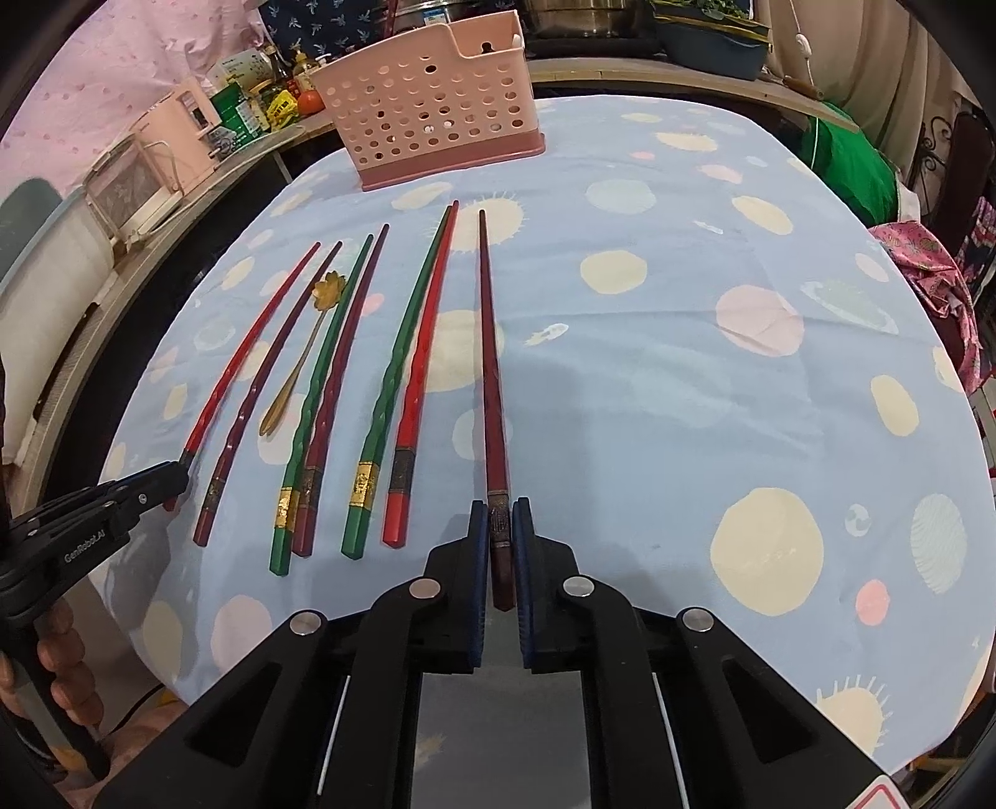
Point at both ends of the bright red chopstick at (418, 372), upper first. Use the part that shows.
(456, 200) and (393, 547)

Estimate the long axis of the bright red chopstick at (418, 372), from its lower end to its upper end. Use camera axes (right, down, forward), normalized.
(0.03, -0.85, 0.53)

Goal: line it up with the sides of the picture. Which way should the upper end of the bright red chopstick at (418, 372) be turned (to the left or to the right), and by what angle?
turn it left by 10°

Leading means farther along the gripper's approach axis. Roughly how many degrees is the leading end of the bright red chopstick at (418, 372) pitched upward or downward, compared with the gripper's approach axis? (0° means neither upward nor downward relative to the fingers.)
up by 45°

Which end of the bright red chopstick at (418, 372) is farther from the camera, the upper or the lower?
upper

